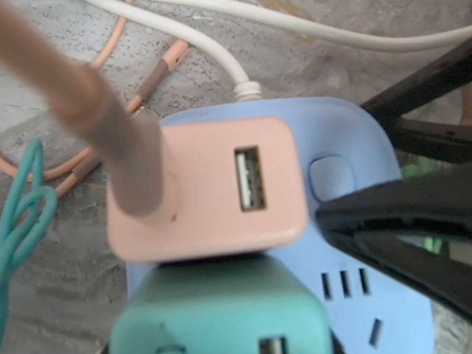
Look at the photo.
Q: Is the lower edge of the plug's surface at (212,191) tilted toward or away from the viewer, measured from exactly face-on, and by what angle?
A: Toward by 6°.
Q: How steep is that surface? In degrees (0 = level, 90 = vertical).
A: 1°.
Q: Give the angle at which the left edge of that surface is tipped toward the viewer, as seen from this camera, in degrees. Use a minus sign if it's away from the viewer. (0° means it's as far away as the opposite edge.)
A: 1
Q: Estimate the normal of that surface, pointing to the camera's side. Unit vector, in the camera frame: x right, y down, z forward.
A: (0.09, -0.15, -0.99)
